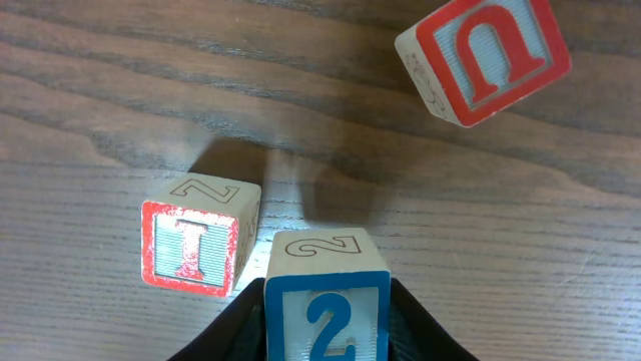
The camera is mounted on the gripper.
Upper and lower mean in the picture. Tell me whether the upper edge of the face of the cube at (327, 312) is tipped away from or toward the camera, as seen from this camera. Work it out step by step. Normal (right, down, forward): x=0.10, y=0.13, z=-0.99
Result: toward
